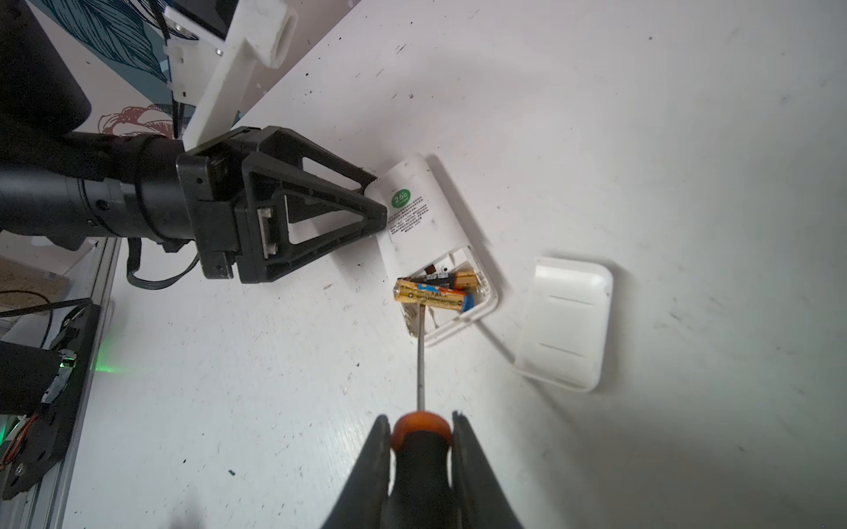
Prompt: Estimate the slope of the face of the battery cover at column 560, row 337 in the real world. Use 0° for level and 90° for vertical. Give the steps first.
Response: Normal (right, down, forward): x=-0.44, y=-0.44, z=-0.79
Up: x=-0.43, y=-0.45, z=-0.78
Result: 1°.

